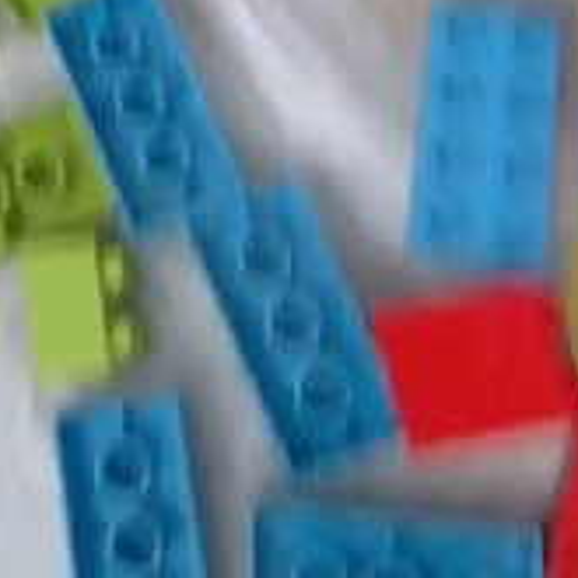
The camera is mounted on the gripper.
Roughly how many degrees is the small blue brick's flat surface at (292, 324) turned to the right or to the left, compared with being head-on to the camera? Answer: 4° to the left.
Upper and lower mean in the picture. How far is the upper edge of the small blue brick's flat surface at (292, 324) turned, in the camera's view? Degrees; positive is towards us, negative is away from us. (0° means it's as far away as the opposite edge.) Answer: 0
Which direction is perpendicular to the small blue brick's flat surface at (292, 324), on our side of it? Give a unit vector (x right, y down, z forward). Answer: x=-0.07, y=-0.02, z=-1.00
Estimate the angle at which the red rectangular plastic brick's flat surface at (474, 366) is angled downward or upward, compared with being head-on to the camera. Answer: 3° downward.
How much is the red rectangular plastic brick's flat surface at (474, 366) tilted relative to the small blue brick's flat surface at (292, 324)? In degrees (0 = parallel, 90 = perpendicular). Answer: 2°.
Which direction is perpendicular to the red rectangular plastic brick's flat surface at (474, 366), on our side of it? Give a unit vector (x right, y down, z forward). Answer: x=-0.05, y=0.00, z=-1.00
